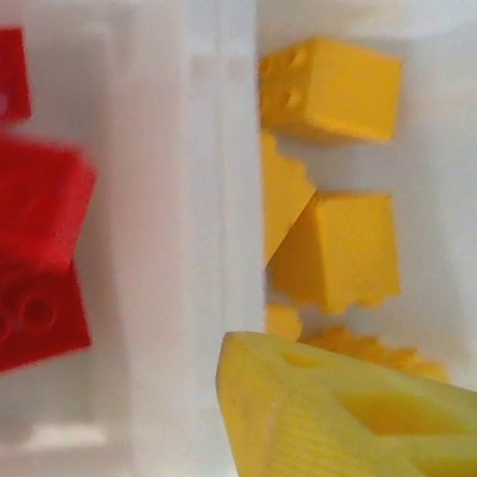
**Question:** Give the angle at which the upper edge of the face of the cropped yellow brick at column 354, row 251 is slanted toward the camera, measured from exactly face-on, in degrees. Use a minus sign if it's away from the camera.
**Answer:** 8

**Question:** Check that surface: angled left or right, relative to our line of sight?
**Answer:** right

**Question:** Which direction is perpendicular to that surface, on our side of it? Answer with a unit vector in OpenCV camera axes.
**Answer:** [0.52, 0.10, -0.85]

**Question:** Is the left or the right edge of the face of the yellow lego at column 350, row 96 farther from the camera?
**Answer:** right

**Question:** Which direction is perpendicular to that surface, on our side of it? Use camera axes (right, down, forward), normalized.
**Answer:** [0.52, 0.11, -0.85]

